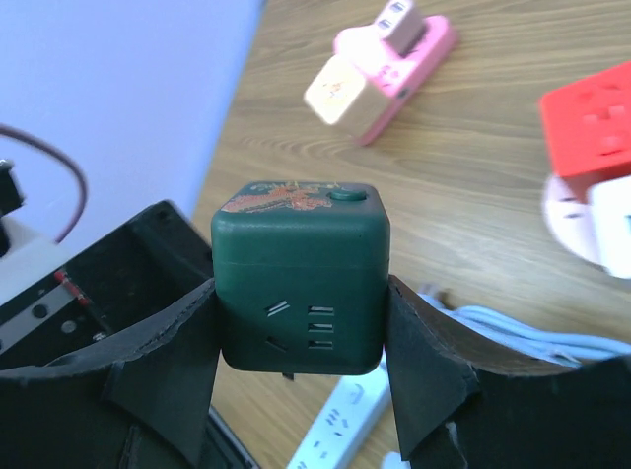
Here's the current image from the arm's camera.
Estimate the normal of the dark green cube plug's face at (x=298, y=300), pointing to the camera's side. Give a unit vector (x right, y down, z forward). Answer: x=-0.08, y=0.33, z=-0.94
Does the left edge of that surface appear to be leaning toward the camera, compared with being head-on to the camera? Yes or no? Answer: No.
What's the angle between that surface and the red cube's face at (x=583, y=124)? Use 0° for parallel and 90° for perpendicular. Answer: 51°.
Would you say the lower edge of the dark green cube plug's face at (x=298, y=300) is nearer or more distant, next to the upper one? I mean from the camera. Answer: More distant.
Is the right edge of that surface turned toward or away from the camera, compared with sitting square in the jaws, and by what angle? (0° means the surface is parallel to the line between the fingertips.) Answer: 4° toward.
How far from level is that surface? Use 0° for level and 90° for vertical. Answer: 50°.
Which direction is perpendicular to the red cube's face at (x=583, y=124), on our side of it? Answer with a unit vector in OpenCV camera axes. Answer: x=-0.70, y=-0.23, z=-0.68
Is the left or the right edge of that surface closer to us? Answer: Right.
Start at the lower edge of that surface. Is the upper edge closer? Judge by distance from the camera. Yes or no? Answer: No.
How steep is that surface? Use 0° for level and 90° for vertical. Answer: 1°.
